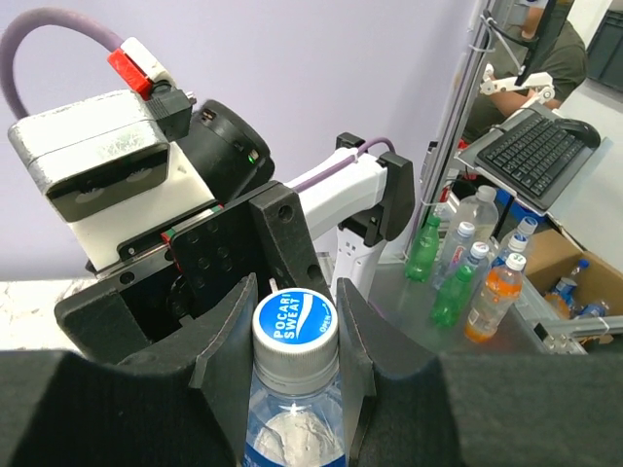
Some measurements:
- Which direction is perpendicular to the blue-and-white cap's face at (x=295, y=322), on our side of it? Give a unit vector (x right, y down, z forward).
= (0.00, -0.79, -0.61)
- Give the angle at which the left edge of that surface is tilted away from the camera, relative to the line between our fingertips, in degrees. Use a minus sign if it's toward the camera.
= 0
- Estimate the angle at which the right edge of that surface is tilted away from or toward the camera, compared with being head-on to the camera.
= toward by 2 degrees
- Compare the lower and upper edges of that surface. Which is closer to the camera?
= lower
